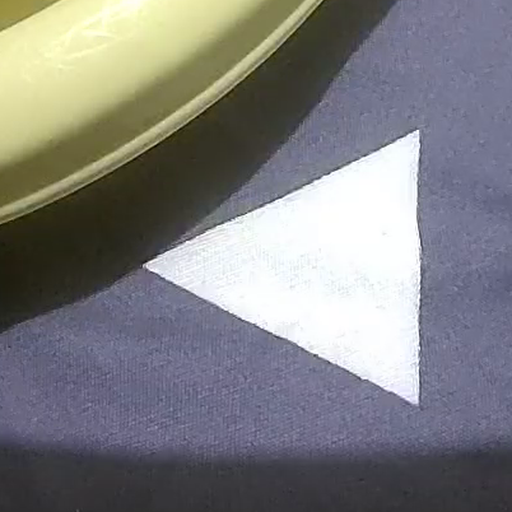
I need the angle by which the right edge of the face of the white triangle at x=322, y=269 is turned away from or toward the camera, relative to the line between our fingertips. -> away by 3 deg
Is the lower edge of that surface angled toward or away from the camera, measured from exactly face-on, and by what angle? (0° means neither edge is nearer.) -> toward by 16 deg
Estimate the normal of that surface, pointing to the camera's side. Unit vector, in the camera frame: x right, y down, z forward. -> [0.05, -0.28, -0.96]
